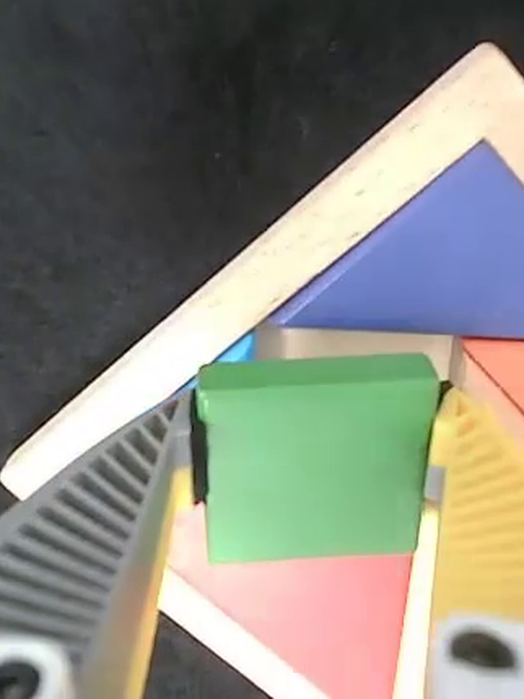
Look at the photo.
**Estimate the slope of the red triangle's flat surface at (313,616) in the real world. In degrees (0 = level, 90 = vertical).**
2 degrees

